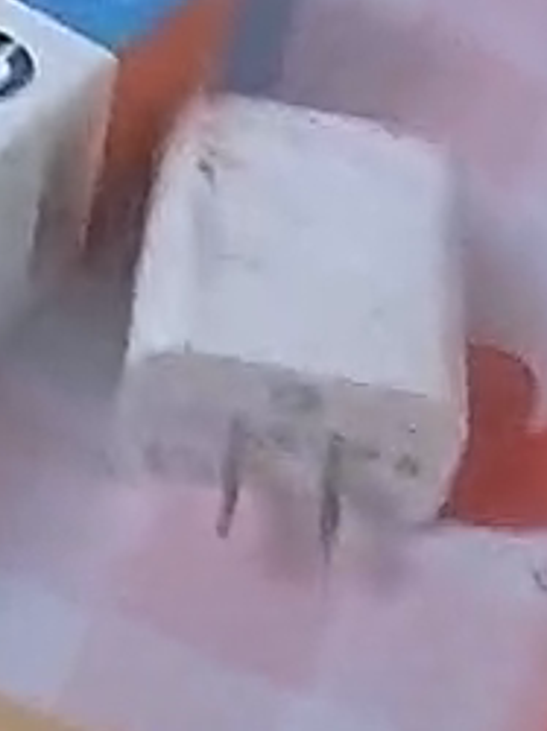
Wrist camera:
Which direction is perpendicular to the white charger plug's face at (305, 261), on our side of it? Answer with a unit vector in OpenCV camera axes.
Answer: x=0.20, y=-0.66, z=-0.73
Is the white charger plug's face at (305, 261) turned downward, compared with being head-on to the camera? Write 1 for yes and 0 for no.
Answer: 0
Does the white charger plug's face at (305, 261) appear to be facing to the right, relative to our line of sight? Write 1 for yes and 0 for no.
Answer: 1
